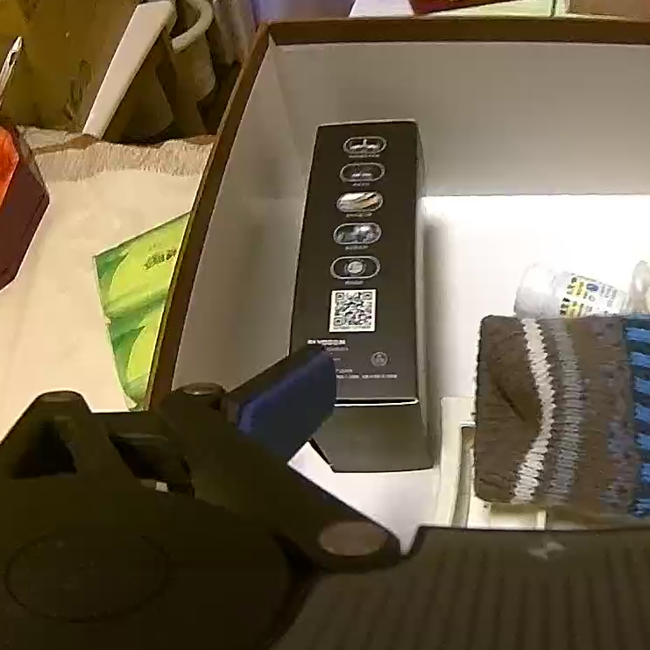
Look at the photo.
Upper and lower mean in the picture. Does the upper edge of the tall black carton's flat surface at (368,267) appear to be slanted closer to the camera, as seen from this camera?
No
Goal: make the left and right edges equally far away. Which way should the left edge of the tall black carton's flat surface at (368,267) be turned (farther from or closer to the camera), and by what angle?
Turn it 7 degrees closer to the camera
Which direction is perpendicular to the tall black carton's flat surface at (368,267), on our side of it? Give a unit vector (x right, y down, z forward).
(-0.16, -0.47, -0.87)
